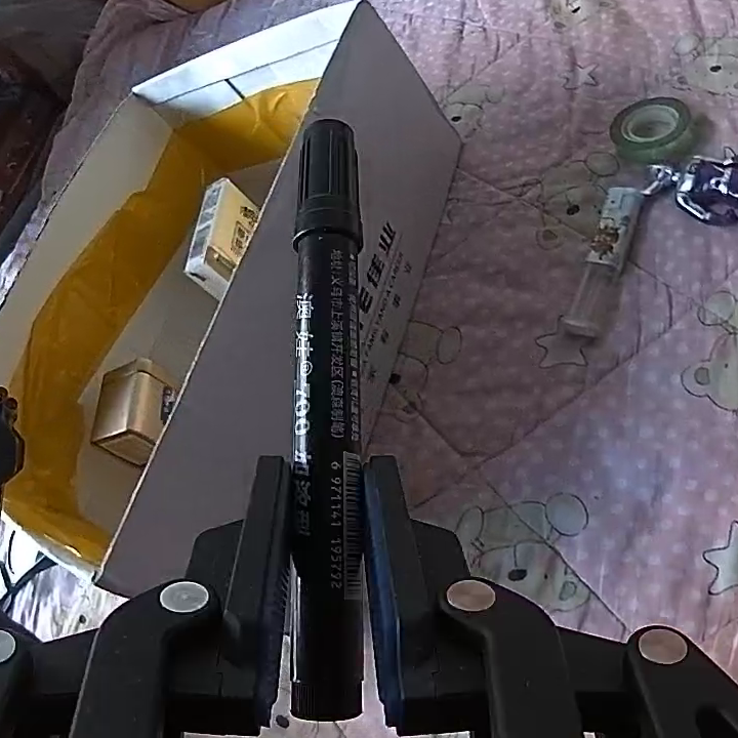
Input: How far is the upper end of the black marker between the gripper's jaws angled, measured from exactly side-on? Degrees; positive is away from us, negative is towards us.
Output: 17
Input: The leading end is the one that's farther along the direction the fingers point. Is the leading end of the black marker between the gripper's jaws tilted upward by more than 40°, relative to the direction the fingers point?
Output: yes
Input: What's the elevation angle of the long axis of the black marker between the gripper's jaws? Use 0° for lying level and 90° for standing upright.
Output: 10°
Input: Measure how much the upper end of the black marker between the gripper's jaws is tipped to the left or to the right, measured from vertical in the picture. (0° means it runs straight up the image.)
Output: 1° right
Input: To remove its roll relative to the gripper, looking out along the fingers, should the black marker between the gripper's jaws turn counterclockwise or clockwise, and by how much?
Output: turn it 1° CCW
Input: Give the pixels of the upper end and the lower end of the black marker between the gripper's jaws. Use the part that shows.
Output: <330, 119> and <324, 721>
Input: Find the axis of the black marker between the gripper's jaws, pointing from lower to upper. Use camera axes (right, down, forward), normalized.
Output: x=-0.01, y=-0.95, z=0.31
